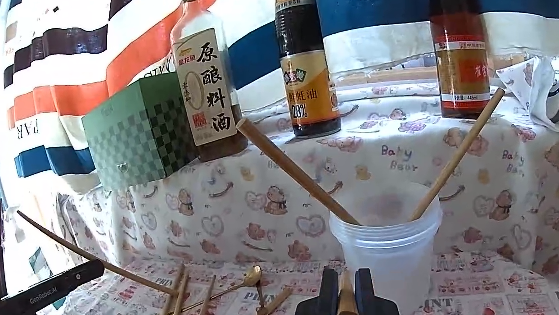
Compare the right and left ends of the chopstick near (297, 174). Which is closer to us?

left

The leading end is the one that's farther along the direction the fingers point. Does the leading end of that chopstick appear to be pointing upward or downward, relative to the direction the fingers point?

down

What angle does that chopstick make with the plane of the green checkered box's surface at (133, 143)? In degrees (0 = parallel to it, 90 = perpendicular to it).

26°

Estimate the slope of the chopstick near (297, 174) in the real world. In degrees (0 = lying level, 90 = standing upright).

53°

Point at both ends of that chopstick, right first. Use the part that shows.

(356, 226) and (239, 121)

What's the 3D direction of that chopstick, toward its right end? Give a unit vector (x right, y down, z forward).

x=0.65, y=0.58, z=0.49

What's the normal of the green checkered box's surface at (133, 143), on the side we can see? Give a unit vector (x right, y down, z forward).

x=-0.32, y=0.34, z=-0.88

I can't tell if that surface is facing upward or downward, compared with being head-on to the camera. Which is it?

down

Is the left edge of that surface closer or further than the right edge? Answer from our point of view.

further

